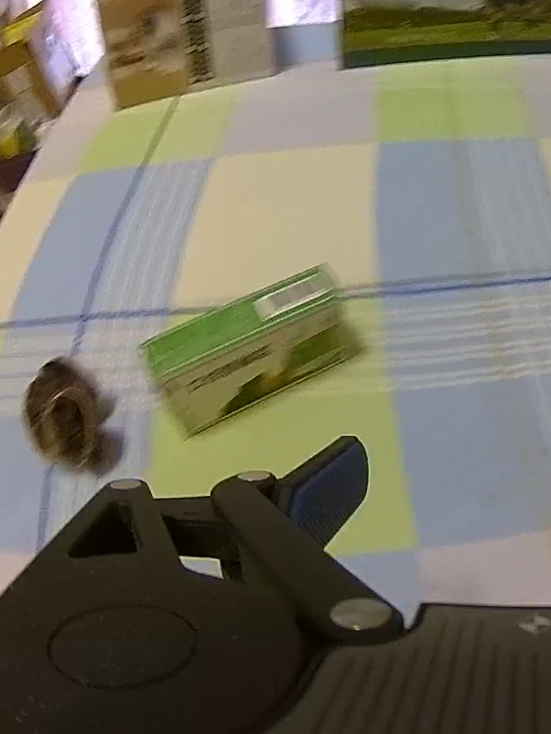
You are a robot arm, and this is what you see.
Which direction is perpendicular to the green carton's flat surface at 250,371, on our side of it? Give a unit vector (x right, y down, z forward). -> [0.39, 0.67, -0.63]
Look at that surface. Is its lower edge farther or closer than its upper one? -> Farther
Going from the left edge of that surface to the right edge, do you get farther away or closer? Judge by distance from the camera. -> Farther away
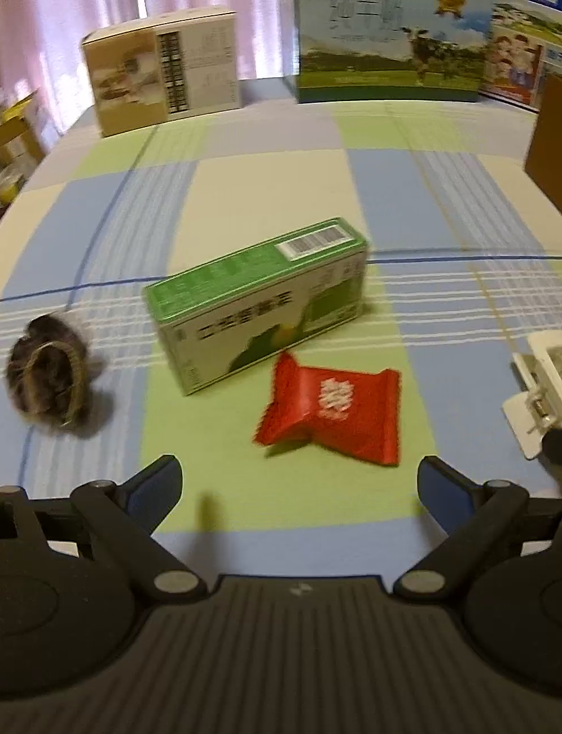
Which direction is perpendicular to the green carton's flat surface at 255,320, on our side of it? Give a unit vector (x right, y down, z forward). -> [0.48, 0.67, -0.57]
